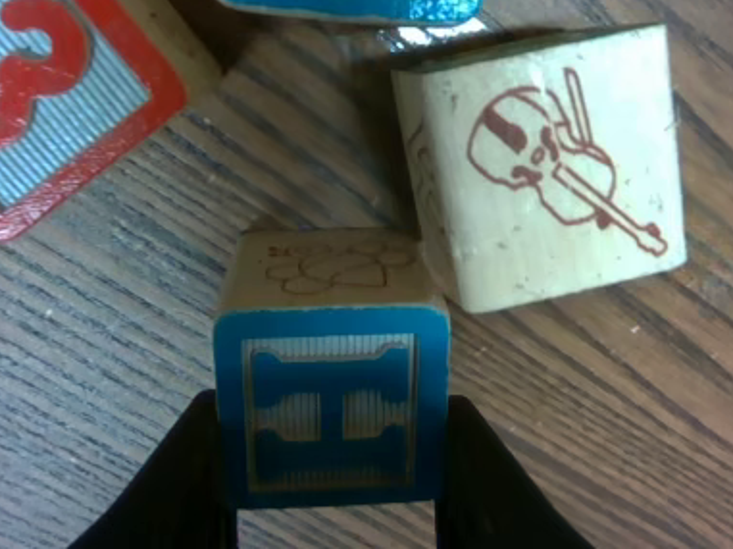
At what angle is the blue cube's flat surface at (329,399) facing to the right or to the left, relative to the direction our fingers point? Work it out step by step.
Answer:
Normal (right, down, forward): x=0.09, y=0.37, z=-0.93
Fingers: x=-0.01, y=-0.52, z=0.85
Result: 4° right.
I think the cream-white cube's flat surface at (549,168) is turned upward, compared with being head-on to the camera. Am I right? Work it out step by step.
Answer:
Normal (right, down, forward): x=0.09, y=0.34, z=-0.94
Result: No.
